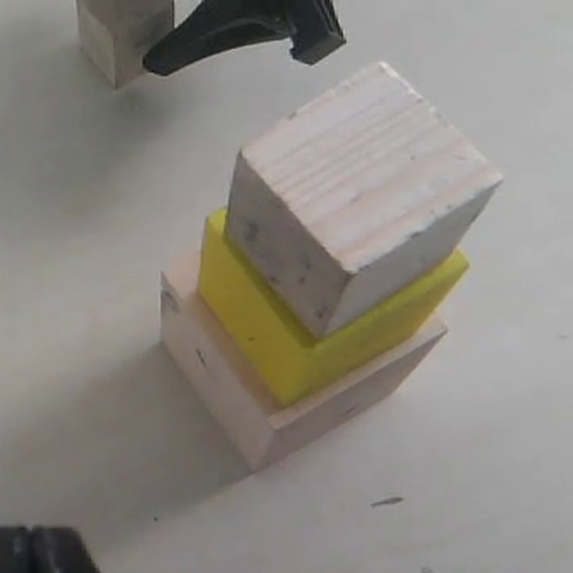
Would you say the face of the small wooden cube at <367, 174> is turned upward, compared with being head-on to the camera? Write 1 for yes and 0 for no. 1
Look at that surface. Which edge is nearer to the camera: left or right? left
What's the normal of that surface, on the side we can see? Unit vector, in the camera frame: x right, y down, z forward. [0.12, -0.43, -0.89]
